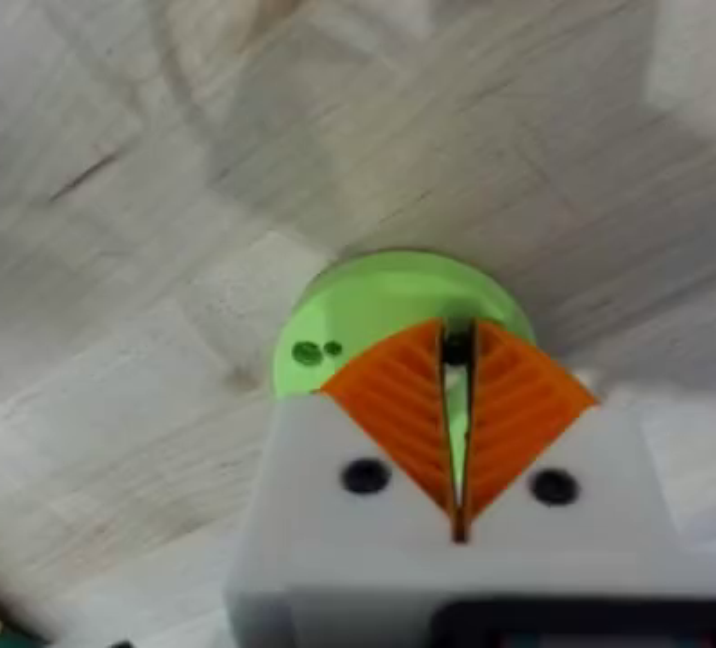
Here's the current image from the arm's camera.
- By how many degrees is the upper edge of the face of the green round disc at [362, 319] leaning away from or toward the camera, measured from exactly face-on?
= Toward the camera by 29 degrees
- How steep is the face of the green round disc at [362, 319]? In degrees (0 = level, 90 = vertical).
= 3 degrees
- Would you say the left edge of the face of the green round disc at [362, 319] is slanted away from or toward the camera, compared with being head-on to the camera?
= Away from the camera
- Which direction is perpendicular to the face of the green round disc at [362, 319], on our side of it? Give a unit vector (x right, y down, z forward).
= (-0.18, 0.48, -0.86)
